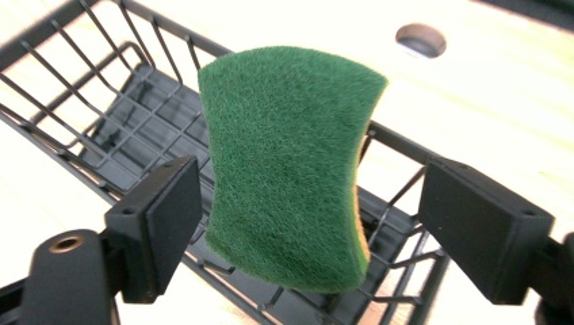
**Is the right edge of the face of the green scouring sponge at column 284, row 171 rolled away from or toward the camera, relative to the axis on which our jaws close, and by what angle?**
19 deg toward the camera

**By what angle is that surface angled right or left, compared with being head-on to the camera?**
20 deg left

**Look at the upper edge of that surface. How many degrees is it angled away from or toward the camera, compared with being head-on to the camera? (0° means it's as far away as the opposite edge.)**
14 deg toward the camera

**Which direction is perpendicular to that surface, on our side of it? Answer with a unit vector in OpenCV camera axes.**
x=-0.32, y=0.20, z=-0.93

